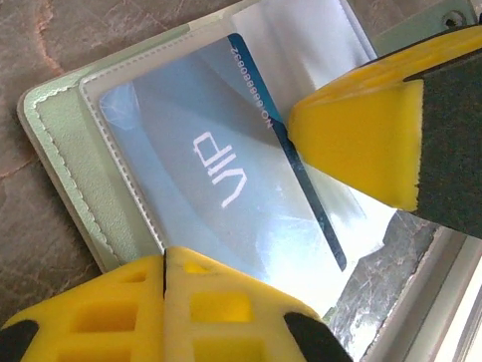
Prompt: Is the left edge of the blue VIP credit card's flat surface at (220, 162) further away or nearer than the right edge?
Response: Nearer.

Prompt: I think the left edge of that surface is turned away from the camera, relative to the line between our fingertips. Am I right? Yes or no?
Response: No.

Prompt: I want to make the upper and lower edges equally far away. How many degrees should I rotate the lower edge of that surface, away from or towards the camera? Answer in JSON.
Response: {"turn": "away", "degrees": 9}

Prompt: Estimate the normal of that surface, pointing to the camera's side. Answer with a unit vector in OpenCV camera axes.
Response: (0.64, -0.08, -0.76)

